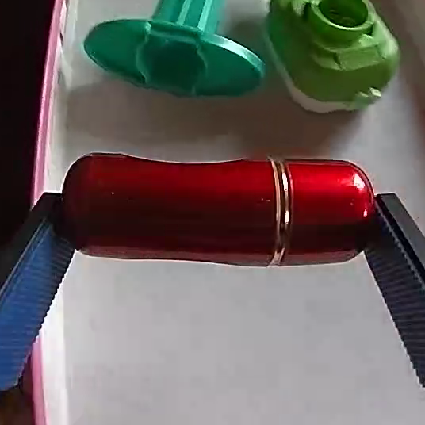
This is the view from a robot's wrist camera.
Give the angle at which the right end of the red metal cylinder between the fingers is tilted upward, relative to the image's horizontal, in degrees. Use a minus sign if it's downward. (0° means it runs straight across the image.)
-2
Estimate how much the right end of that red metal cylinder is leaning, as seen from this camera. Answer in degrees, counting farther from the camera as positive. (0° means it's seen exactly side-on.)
4
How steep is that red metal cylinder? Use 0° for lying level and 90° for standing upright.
0 deg
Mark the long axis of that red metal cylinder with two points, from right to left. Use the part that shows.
(374, 212) and (59, 203)
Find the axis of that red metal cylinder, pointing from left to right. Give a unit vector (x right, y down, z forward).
x=1.00, y=0.03, z=0.05
